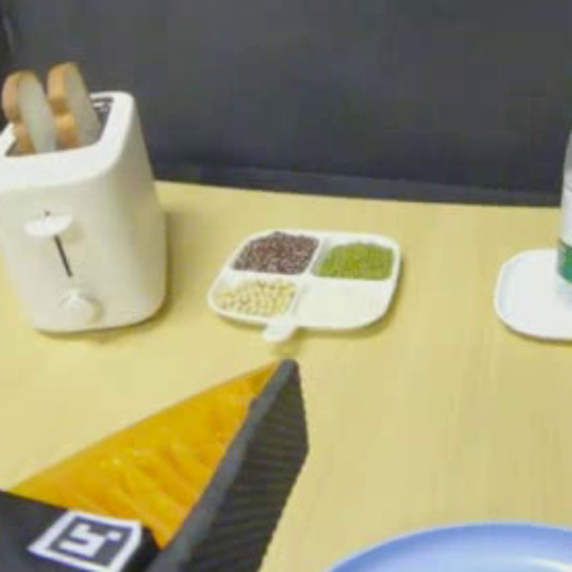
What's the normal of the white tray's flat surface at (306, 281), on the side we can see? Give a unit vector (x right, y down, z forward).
(-0.07, -0.77, -0.63)
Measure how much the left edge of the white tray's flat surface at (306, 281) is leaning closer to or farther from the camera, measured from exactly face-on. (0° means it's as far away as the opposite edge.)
5° farther
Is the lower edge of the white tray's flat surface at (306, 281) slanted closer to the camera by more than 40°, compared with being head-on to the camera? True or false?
true
